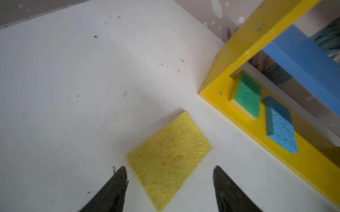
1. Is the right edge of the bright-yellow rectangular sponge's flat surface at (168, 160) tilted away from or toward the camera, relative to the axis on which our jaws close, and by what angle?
away from the camera by 22°
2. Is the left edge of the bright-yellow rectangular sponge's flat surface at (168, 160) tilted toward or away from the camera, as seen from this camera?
toward the camera
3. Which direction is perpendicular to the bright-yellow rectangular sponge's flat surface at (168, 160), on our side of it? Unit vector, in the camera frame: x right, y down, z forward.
[0.39, -0.40, -0.83]
